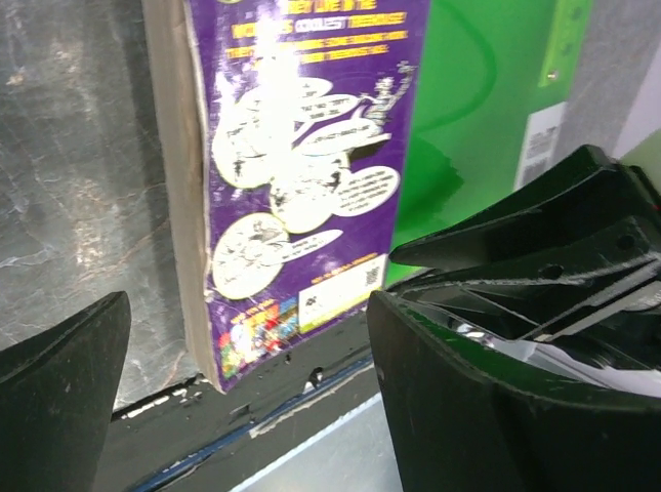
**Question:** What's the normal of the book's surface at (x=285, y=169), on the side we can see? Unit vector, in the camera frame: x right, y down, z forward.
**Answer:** x=0.69, y=0.40, z=-0.60

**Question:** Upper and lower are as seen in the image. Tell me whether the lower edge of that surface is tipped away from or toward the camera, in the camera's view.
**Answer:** Away from the camera

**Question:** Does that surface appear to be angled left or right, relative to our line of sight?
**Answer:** Right

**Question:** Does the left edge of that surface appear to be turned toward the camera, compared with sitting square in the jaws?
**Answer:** Yes

